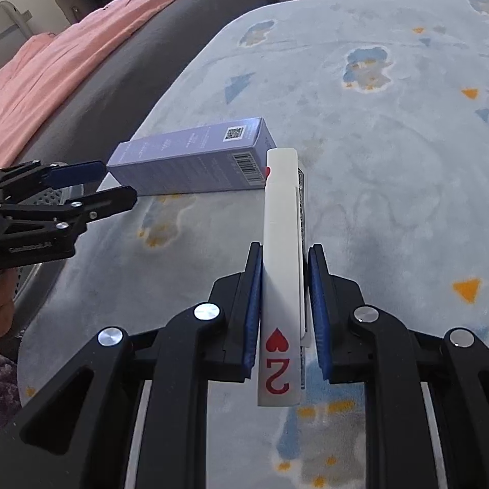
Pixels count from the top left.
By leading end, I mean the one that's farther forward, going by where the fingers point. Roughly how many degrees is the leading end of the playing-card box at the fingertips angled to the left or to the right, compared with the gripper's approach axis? 0 degrees.
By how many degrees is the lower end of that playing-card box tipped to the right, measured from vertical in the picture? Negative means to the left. -1
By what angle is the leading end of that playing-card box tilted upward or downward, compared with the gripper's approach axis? 31 degrees up.
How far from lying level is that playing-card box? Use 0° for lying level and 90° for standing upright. 3 degrees.
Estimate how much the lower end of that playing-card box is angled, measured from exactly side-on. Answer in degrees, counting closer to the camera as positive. 30
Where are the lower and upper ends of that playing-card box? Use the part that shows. (280, 406) and (283, 147)
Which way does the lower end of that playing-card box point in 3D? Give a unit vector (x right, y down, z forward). (-0.08, 0.85, -0.51)
